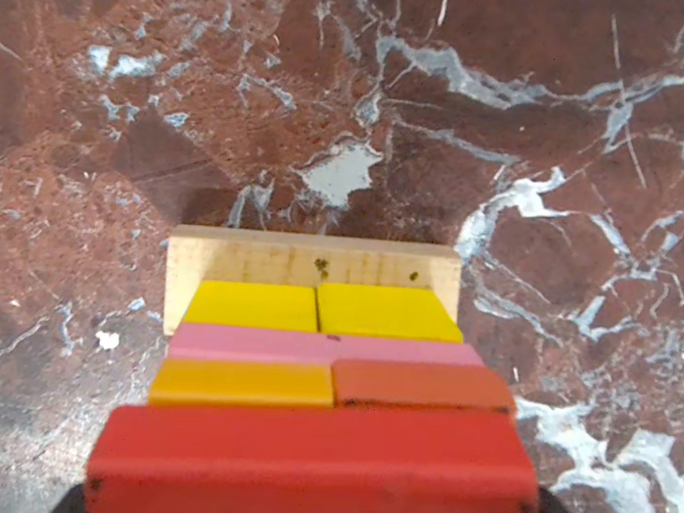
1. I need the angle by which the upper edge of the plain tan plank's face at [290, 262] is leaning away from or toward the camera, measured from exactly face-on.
Toward by 12 degrees.
